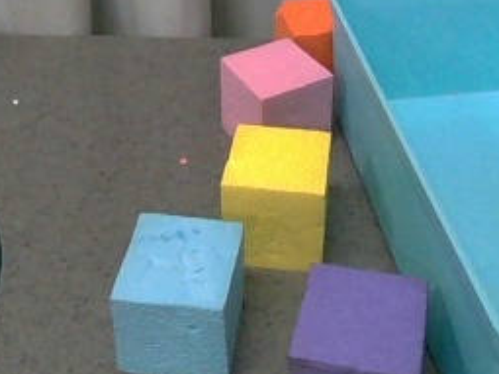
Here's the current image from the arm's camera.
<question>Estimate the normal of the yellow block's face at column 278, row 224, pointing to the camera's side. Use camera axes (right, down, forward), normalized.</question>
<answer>[-0.15, 0.67, -0.73]</answer>
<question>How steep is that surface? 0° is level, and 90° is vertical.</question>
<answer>88 degrees</answer>
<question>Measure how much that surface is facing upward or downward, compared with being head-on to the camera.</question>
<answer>45 degrees down</answer>
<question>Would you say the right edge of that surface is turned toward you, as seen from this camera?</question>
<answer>yes</answer>
